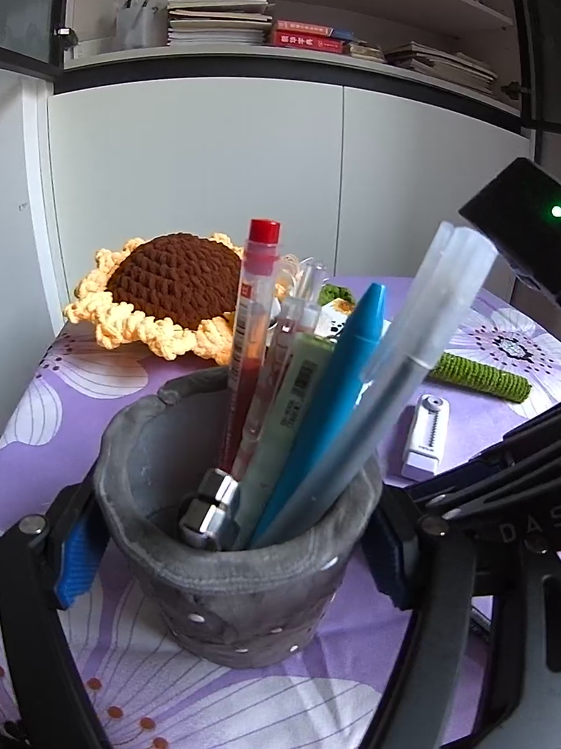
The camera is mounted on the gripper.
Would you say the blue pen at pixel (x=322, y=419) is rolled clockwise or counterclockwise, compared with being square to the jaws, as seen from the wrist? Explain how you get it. Ends: lower (x=250, y=547); upper (x=384, y=285)
Axis, upper to lower (right, down, forward): x=-0.38, y=0.87, z=0.31
Fingers: x=-0.12, y=-0.32, z=0.94
Result: CW
